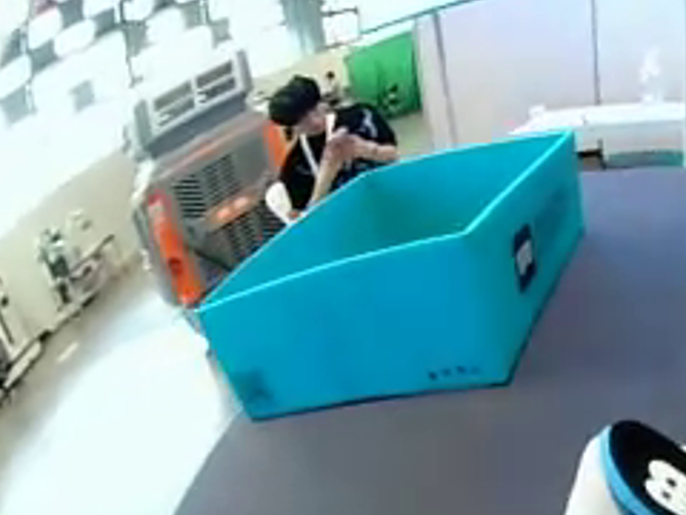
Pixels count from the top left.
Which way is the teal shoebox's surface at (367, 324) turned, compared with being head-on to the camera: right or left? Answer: Left
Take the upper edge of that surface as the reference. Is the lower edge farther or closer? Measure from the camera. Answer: Farther
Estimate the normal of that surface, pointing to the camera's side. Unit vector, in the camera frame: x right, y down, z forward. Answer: x=-0.44, y=0.44, z=-0.78
